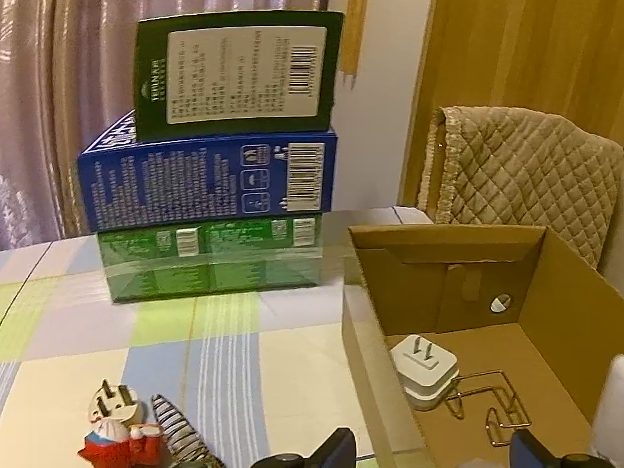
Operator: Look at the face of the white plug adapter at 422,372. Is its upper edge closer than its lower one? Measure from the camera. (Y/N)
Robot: N
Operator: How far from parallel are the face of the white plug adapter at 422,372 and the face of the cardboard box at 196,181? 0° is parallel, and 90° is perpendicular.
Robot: 84 deg
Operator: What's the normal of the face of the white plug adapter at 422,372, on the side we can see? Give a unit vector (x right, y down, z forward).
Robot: (0.03, -0.83, -0.55)
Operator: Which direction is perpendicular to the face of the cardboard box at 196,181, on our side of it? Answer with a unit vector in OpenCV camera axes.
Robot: (0.12, 0.46, -0.88)
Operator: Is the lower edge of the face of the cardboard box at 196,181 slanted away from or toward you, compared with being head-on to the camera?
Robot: away from me
